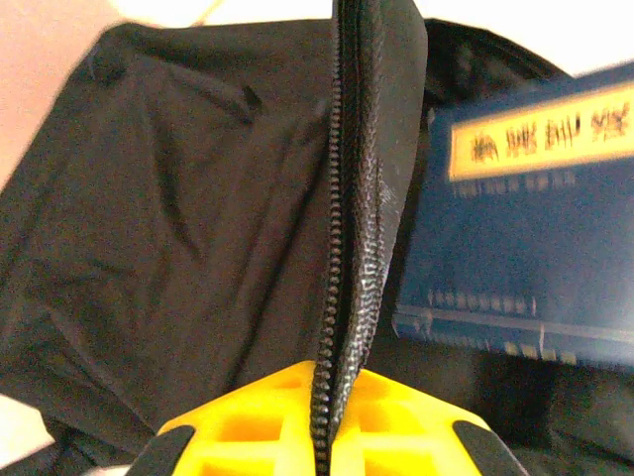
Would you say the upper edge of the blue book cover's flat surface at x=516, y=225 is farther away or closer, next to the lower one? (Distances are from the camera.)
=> Farther away
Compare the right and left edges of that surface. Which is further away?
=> The left edge
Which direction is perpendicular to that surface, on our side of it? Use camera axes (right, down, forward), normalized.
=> [-0.73, -0.23, -0.64]
